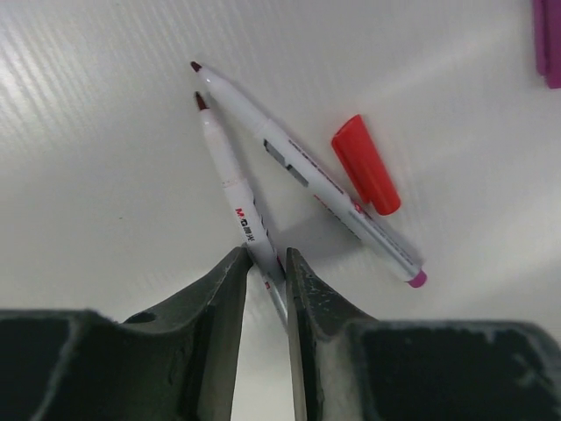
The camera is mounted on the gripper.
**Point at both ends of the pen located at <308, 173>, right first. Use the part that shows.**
<423, 284> and <192, 61>

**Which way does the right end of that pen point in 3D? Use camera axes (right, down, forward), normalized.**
[0.72, 0.65, 0.24]

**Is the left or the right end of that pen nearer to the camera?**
Left

